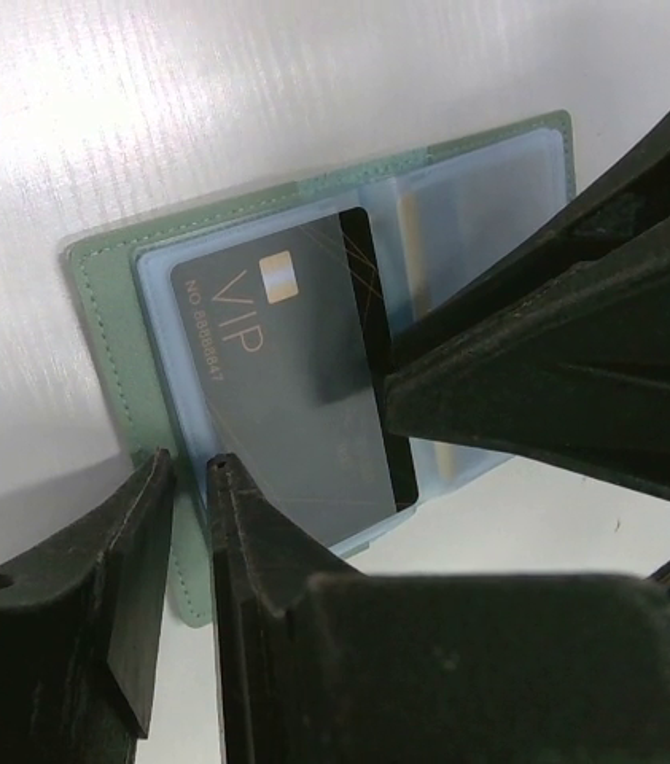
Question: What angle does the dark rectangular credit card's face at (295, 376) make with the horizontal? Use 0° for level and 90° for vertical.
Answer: 1°.

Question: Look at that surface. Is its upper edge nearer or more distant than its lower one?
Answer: Nearer.

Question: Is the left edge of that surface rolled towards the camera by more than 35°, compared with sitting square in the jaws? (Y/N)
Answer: N

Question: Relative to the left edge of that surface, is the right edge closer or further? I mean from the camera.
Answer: Further.

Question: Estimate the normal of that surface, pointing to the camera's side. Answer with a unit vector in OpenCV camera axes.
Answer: [0.57, 0.17, -0.80]

